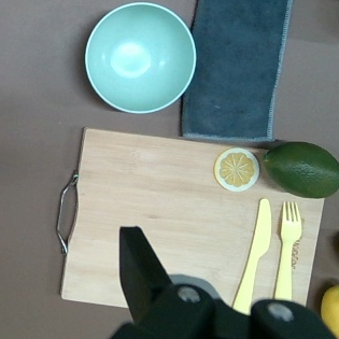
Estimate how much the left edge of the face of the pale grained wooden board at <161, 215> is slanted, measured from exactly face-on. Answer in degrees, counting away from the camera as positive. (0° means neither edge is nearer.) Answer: -18
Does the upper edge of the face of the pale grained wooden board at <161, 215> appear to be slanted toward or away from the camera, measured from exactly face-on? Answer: Toward
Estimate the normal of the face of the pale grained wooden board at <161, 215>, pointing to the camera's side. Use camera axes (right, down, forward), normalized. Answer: [0.31, 0.24, -0.92]
